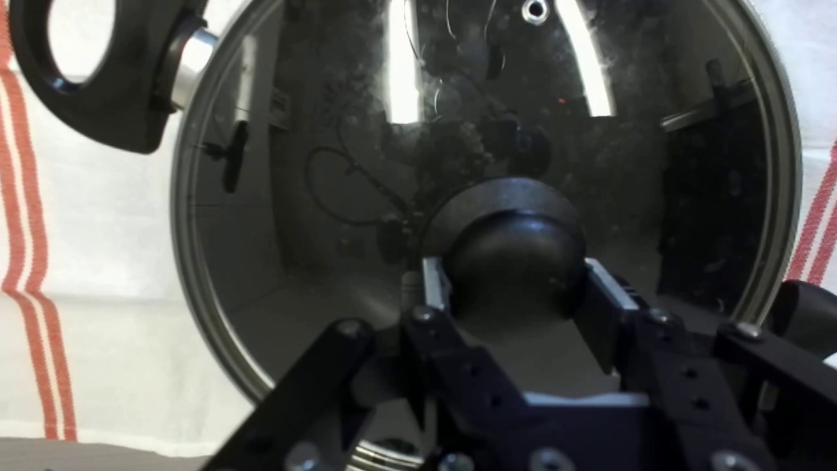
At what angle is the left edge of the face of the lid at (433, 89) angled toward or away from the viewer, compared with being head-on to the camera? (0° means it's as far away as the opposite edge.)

Toward by 2 deg.

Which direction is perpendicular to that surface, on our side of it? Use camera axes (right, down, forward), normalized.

(0.01, 0.25, -0.97)

